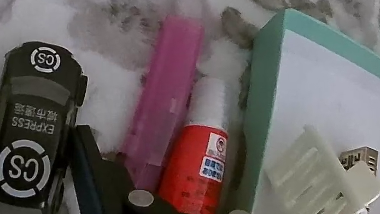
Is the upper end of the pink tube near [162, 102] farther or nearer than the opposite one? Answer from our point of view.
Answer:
Farther.
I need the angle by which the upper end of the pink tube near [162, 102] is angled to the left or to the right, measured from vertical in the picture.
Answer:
18° right.
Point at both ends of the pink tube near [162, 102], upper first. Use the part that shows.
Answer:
[187, 16] and [131, 186]
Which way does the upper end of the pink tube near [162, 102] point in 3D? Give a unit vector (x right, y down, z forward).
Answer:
[0.26, -0.89, 0.38]
